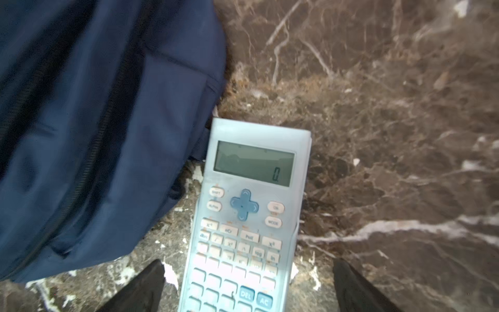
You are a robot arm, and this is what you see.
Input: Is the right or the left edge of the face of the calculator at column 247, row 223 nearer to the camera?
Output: The right edge
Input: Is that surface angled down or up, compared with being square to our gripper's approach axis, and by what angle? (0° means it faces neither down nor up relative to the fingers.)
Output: 31 deg up
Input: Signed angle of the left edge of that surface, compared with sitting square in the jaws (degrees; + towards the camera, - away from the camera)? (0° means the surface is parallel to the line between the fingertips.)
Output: -14
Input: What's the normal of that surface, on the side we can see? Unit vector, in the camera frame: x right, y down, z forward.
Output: (-0.22, -0.07, -0.97)
